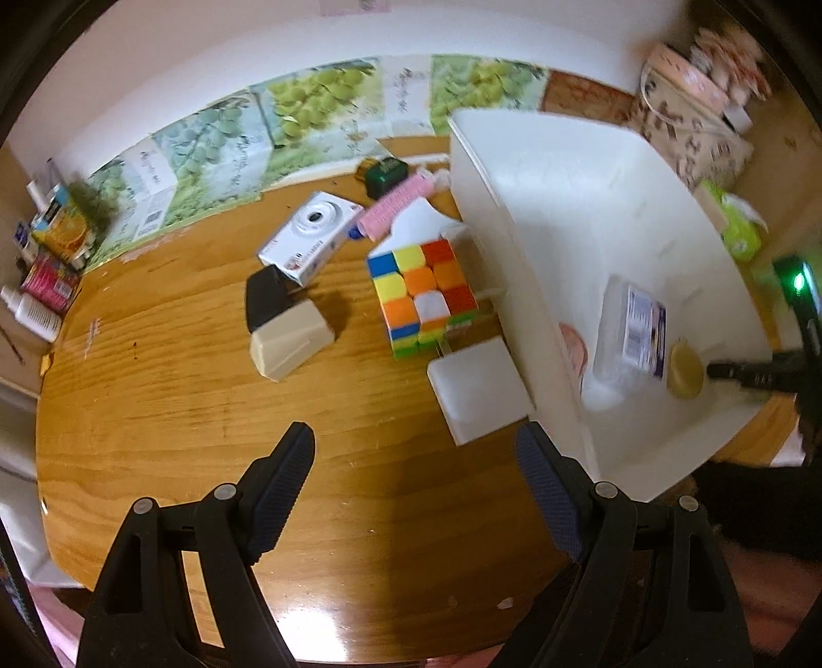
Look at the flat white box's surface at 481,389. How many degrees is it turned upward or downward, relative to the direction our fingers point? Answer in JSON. {"direction": "up", "degrees": 35}
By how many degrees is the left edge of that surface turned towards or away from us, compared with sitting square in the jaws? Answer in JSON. {"direction": "none", "degrees": 0}
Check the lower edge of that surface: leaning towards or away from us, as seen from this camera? Towards.
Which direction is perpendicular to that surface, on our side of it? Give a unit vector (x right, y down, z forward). (0.00, -0.36, -0.93)
